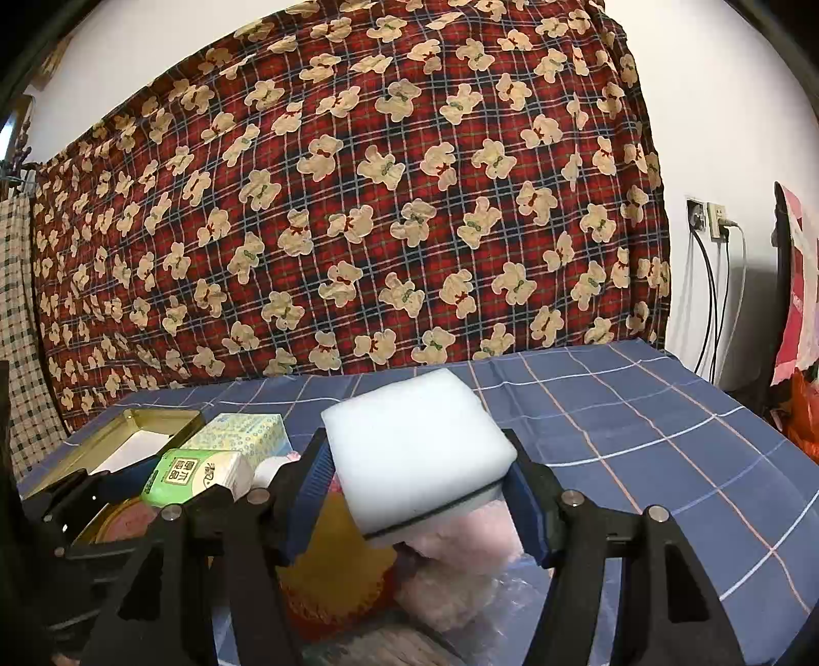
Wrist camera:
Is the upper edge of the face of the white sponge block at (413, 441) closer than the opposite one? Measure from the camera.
no
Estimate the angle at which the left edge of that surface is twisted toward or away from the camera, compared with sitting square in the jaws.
away by 6 deg
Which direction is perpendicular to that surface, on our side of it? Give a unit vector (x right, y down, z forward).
(-0.11, -0.82, -0.57)
